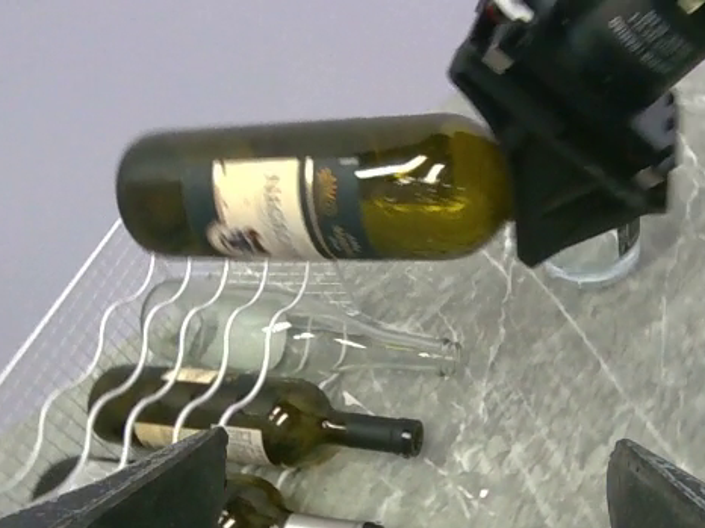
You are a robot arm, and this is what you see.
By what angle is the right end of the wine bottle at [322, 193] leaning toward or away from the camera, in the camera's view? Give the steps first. Ends: right [510, 179]; left [118, 208]
Axis, left to right (right, down, forward): [0.94, -0.05, -0.35]
Result: 24 degrees toward
